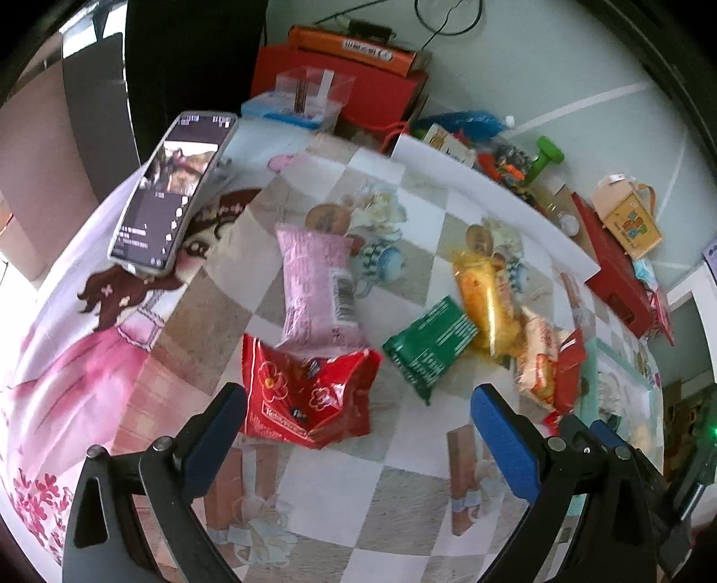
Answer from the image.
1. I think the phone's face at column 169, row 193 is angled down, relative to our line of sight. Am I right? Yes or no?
No
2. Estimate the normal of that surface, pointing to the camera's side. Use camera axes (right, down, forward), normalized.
x=0.20, y=-0.16, z=-0.97
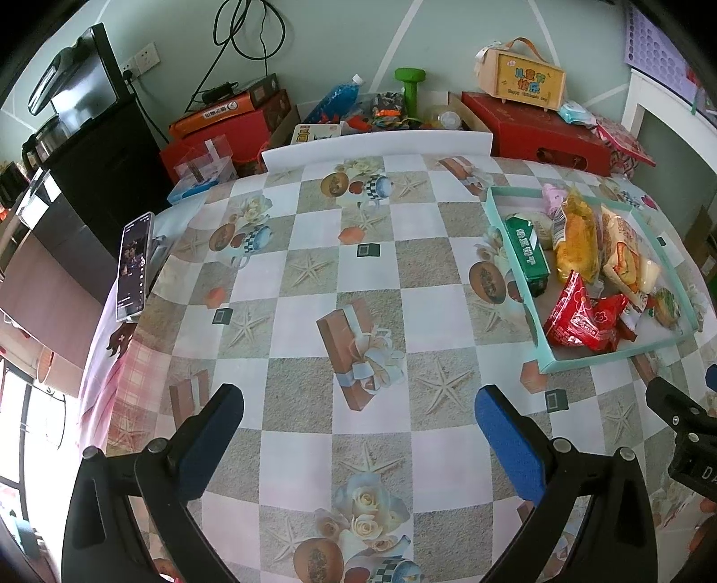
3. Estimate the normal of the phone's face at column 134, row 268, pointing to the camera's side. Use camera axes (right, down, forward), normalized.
x=-0.06, y=-0.24, z=-0.97
